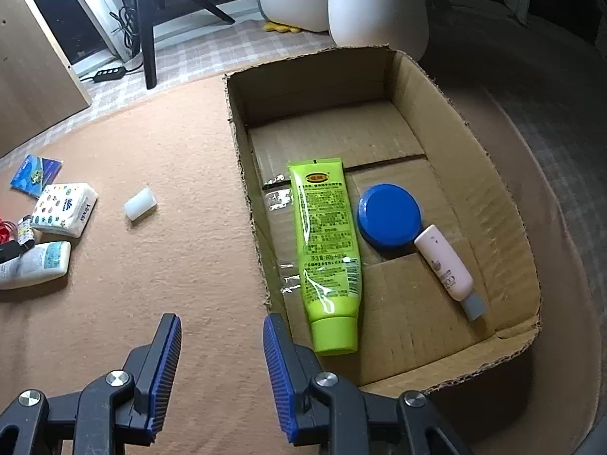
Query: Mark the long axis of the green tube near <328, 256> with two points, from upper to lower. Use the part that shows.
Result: <313, 158> and <336, 354>
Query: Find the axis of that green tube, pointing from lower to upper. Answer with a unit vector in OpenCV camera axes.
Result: [-0.08, -0.82, 0.56]
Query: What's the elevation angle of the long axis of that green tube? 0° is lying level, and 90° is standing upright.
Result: 8°
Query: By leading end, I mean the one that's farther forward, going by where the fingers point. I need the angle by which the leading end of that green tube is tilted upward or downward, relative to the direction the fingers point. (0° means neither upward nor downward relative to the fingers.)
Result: 44° up
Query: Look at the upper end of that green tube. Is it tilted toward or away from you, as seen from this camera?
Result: away
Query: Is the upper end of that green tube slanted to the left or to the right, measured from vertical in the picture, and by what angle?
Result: 7° left
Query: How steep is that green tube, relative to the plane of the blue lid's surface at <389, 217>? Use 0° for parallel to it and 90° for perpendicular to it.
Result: 12°
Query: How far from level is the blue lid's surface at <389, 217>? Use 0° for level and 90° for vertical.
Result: 4°
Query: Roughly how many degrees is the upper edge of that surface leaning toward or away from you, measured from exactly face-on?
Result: 25° away
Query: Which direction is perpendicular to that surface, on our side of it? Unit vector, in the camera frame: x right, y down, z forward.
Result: [-0.05, -0.38, -0.92]
